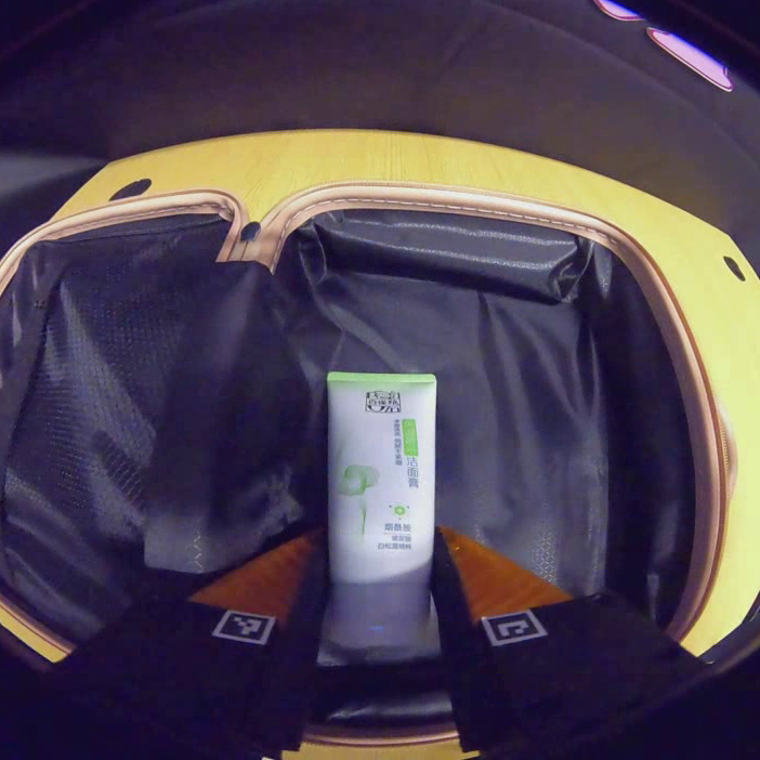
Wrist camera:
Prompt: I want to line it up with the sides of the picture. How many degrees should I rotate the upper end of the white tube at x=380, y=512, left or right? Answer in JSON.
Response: {"turn": "left", "degrees": 2}

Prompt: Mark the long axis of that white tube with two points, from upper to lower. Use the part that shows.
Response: x=385, y=373 and x=375, y=648

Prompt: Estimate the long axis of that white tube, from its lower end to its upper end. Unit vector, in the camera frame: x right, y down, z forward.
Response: (0.03, -0.97, 0.24)

